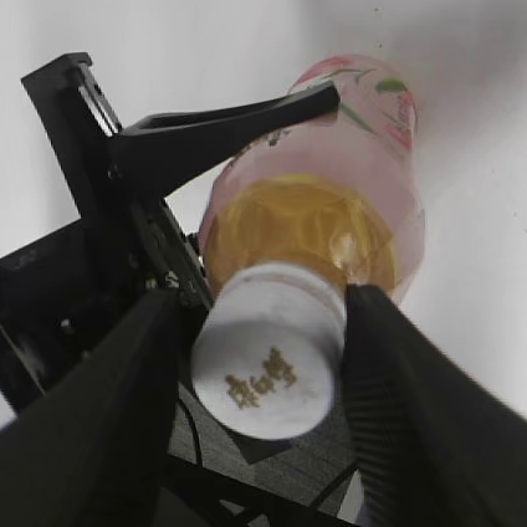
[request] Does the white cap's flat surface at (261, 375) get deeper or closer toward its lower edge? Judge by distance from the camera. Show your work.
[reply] Normal (right, down, forward): [-0.18, 0.34, -0.92]
Result: deeper
